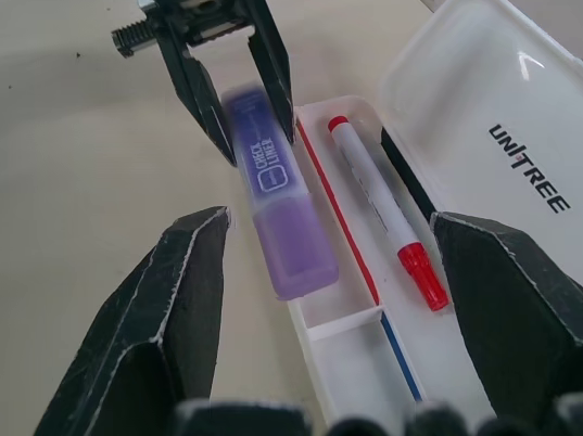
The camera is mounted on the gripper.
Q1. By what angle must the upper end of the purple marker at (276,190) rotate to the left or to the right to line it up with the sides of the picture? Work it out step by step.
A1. Ends: upper (246,87); lower (306,294)
Result: turn it 16 degrees to the right

